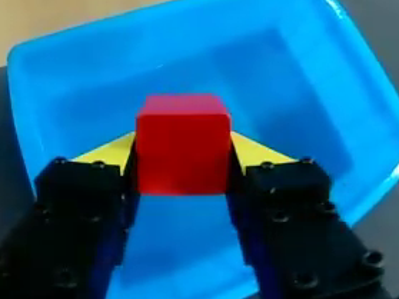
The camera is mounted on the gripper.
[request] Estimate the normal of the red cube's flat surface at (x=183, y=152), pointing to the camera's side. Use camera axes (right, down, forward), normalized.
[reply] (0.08, 0.41, -0.91)
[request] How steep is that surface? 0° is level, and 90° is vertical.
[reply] 35°.
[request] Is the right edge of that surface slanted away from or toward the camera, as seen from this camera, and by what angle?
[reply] 2° away.
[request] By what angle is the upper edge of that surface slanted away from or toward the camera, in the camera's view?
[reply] 24° toward.
